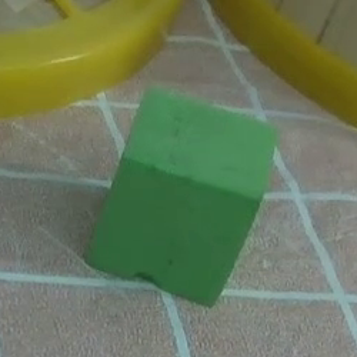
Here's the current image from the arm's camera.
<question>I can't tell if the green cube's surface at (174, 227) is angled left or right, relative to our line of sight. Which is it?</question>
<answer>Left.</answer>
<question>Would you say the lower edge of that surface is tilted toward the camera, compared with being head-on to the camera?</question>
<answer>Nope.</answer>
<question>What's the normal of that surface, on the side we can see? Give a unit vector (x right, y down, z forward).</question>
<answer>(-0.13, 0.52, -0.84)</answer>
